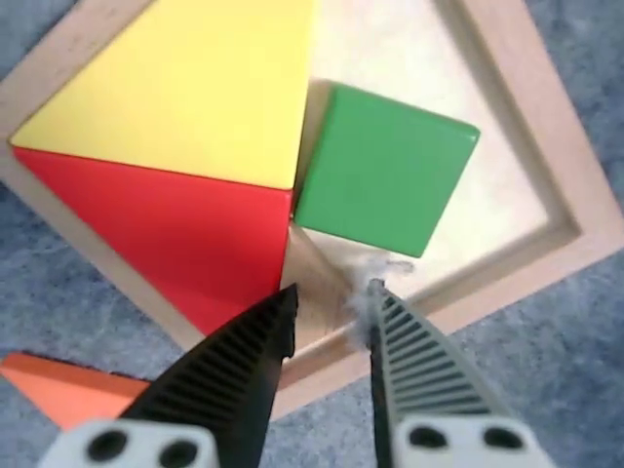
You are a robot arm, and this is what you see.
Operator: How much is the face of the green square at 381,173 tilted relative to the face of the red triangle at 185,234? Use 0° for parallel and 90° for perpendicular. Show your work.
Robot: Normal (right, down, forward): (-0.02, 0.47, -0.88)
Other normal: (-0.05, 0.49, -0.87)
Result: 2°.
